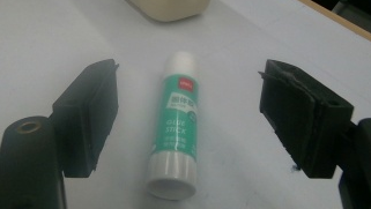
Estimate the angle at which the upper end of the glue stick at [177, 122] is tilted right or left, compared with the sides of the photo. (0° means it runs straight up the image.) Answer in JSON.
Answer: {"direction": "right", "degrees": 5}
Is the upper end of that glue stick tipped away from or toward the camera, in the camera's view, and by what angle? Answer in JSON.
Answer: {"direction": "away", "degrees": 35}
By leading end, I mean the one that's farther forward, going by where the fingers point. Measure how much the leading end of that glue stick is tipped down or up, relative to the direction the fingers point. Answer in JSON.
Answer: {"direction": "up", "degrees": 28}
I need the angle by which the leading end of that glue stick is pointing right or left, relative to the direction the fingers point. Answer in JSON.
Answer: {"direction": "right", "degrees": 6}
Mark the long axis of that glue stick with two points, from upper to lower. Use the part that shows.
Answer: [182, 52] and [171, 199]
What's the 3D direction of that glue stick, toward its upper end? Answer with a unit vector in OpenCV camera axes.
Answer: x=0.05, y=-0.80, z=0.59
